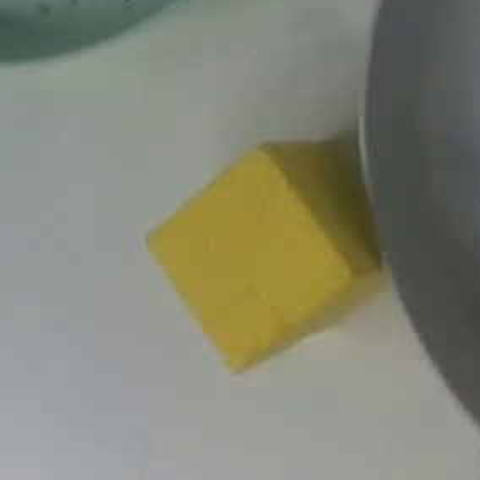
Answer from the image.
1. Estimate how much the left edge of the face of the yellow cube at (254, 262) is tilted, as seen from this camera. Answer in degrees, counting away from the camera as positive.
24
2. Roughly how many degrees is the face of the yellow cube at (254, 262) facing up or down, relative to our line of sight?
4 deg down
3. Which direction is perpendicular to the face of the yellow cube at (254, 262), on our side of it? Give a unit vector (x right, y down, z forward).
[-0.41, 0.05, -0.91]
